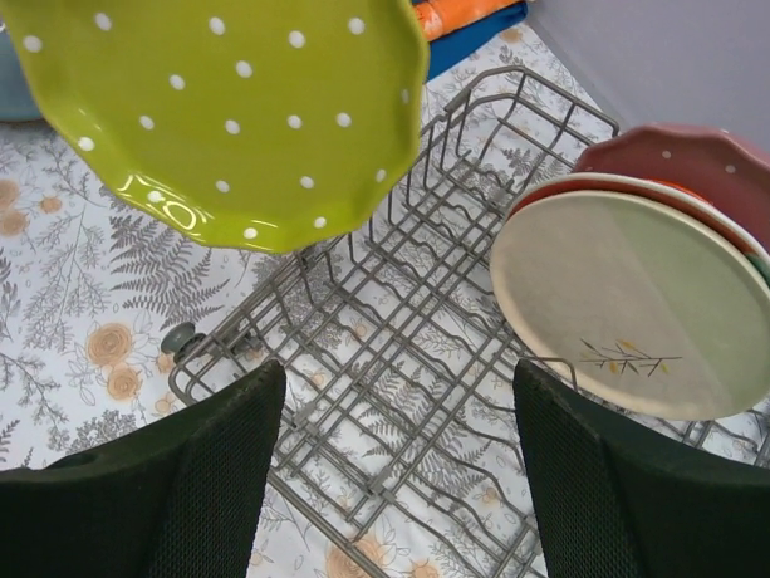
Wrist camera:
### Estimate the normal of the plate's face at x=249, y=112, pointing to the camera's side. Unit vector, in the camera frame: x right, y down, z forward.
x=-0.18, y=0.63, z=-0.76

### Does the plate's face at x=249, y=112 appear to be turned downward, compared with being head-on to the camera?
Yes.

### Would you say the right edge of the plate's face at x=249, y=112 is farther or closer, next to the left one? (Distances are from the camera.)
Closer.

